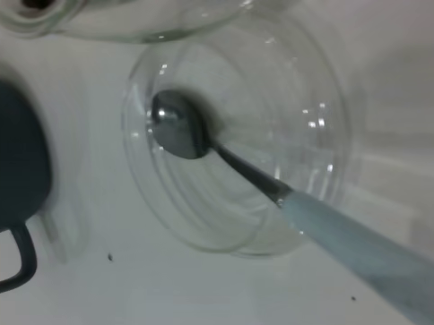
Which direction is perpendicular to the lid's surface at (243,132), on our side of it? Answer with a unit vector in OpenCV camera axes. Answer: [-0.68, 0.25, -0.69]
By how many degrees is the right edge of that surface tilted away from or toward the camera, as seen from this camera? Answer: toward by 41°
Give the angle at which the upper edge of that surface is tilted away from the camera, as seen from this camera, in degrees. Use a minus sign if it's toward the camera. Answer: -16
